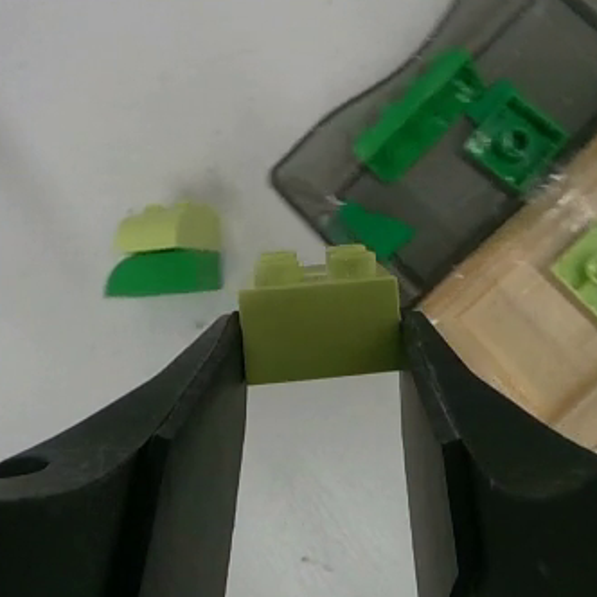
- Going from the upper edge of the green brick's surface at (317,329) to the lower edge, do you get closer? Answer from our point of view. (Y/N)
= N
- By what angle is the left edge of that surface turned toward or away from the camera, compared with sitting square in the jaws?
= 6° toward.
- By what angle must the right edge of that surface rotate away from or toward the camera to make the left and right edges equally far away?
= Turn it 3° toward the camera.
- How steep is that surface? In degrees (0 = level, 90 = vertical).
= 21°.
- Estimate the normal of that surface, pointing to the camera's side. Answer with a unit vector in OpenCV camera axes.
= x=0.02, y=0.17, z=-0.99
